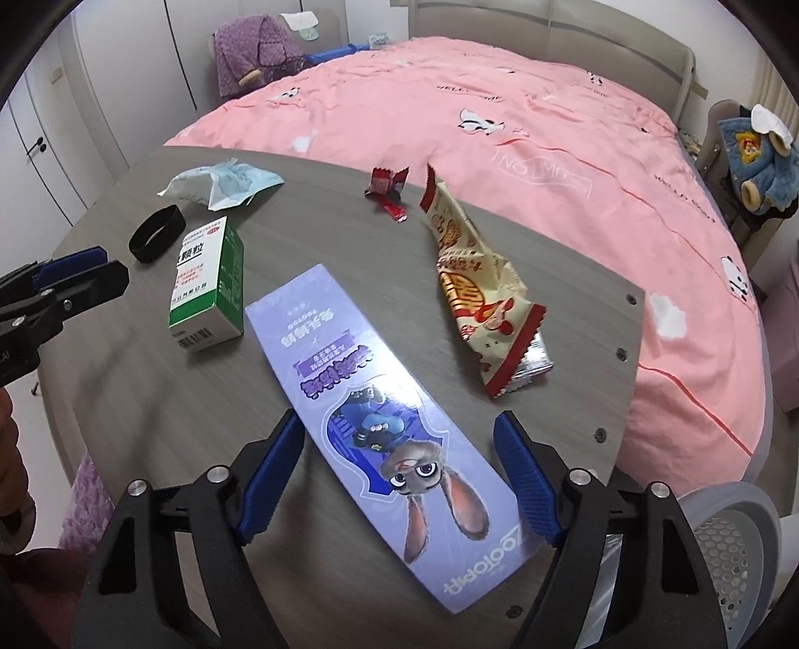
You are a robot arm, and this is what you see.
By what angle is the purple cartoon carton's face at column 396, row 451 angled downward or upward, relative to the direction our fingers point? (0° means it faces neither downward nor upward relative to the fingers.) 43 deg upward
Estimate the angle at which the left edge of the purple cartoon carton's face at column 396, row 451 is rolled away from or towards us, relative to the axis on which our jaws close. 3 deg away from us
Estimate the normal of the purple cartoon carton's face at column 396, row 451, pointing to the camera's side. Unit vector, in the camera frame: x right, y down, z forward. [-0.06, -0.50, -0.86]
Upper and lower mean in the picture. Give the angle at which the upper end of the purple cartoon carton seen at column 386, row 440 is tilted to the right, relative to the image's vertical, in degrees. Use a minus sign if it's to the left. -35
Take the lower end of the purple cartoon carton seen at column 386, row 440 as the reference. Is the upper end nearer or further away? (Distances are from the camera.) further away
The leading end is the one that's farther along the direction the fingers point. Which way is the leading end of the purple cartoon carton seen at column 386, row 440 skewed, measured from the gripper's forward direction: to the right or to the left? to the left
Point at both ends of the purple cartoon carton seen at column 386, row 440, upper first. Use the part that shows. column 288, row 281 and column 498, row 585
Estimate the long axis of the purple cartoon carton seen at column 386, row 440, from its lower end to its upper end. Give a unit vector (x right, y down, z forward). [-0.56, -0.70, 0.45]
